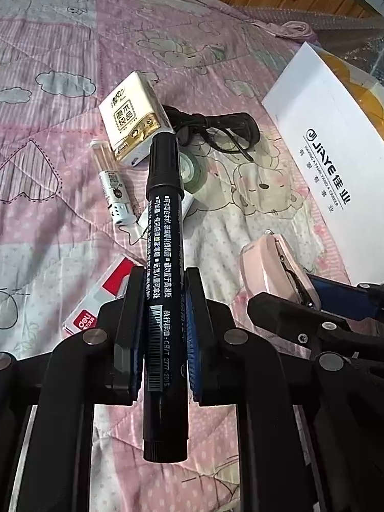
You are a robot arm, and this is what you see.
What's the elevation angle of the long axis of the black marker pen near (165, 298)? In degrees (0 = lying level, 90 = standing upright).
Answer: 0°
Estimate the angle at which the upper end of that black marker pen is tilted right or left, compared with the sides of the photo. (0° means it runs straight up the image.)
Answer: 0°
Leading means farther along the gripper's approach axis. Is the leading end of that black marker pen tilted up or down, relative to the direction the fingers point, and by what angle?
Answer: up by 39°
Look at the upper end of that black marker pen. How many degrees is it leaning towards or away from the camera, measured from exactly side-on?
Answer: away by 22°
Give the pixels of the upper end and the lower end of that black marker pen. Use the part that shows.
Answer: (163, 130) and (166, 462)
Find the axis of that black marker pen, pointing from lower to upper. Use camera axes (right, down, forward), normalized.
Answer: x=-0.05, y=-0.91, z=0.41
